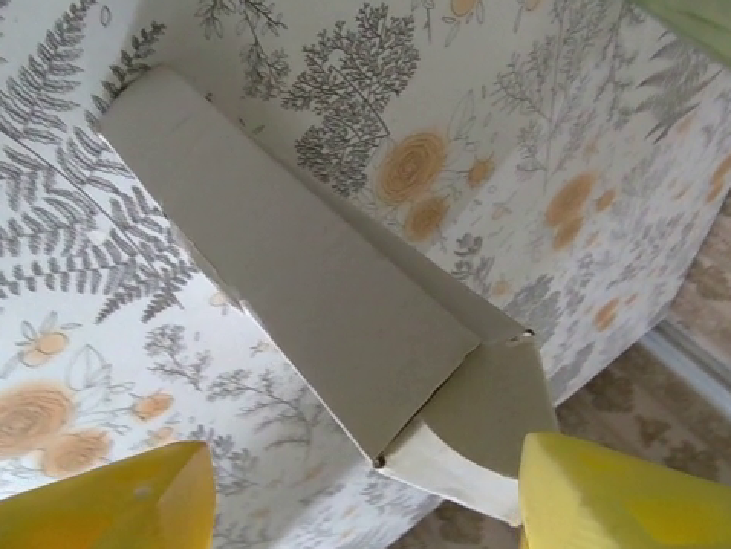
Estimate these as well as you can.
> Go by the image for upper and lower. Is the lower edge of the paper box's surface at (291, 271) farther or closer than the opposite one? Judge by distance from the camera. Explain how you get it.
Normal (right, down, forward): [-0.38, -0.36, -0.85]
Result: Closer
